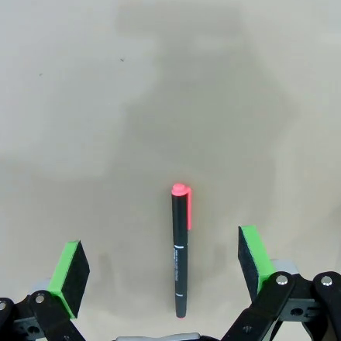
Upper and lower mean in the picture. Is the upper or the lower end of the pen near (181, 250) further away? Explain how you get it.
Ends: lower (180, 318); upper (180, 183)
Axis, upper to lower (right, down, forward): [0.03, 0.93, 0.35]
Result: Lower
